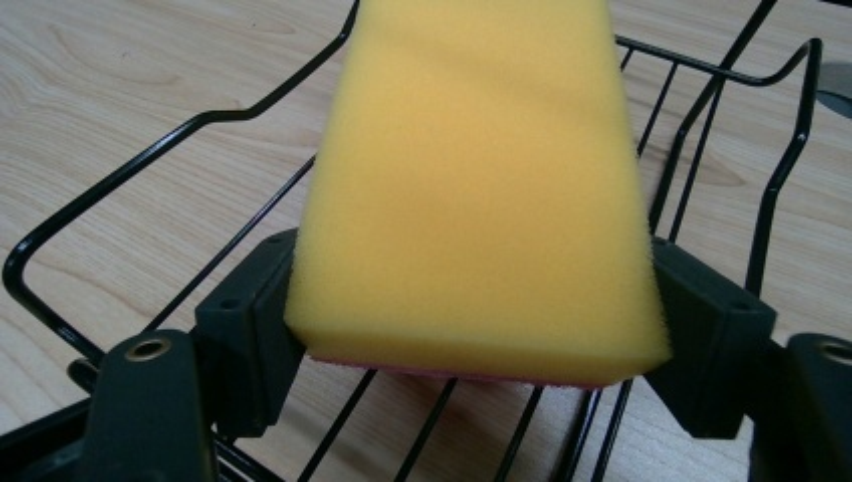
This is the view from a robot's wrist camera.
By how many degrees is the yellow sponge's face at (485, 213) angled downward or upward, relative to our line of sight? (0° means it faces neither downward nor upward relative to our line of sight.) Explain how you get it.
Normal (right, down, forward): [0.02, -0.41, -0.91]
Result: upward by 28°
